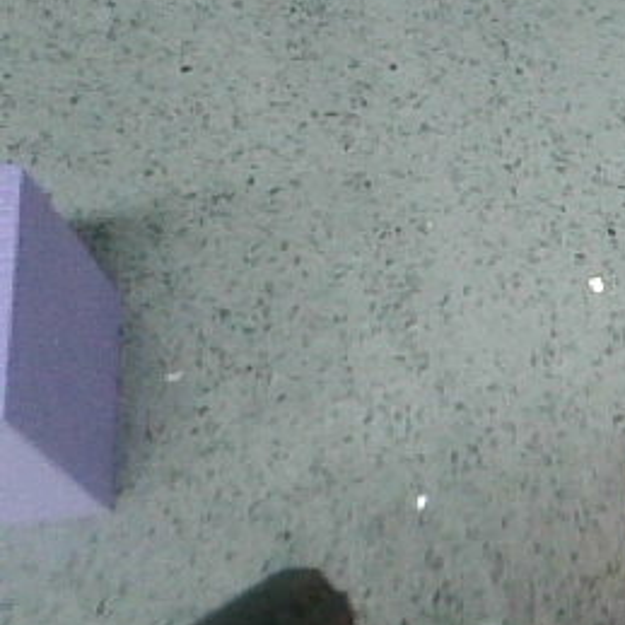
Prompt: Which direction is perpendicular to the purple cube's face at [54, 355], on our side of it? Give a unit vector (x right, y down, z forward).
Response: x=0.98, y=-0.11, z=-0.18

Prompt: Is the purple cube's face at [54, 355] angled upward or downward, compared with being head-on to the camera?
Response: upward

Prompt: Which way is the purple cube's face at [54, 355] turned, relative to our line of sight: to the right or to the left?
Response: to the right

